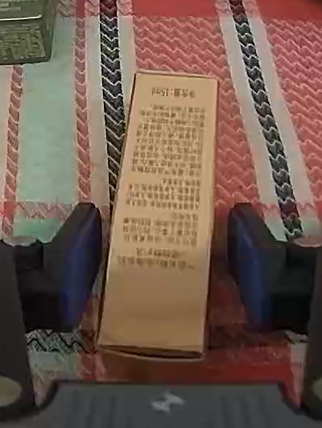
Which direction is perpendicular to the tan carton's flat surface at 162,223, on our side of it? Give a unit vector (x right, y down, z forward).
(-0.02, -0.44, -0.90)
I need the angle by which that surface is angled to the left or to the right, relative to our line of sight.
Left by 1 deg.
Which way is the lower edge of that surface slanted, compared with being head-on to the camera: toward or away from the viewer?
Toward.
